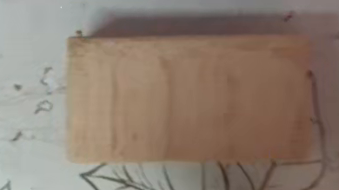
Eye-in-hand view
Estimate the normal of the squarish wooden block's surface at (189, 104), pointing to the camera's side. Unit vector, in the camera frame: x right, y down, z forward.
[-0.09, -0.02, -1.00]
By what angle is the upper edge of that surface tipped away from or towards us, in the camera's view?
0 deg
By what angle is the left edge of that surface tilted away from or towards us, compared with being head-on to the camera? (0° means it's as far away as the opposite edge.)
3 deg away
